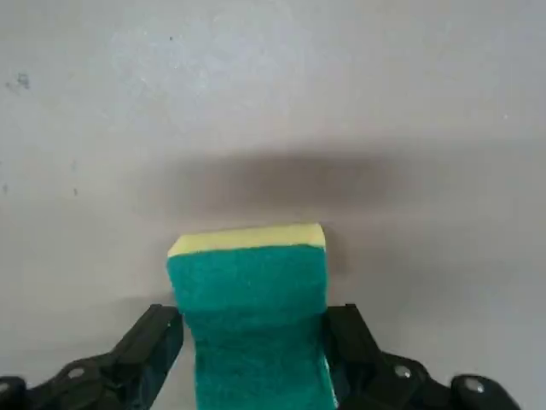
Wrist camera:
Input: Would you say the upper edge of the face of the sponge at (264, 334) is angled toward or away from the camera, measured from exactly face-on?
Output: Toward the camera.
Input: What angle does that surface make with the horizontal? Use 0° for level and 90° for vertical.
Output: 0 deg.
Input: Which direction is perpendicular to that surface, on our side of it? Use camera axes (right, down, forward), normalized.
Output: (-0.02, 0.24, -0.97)
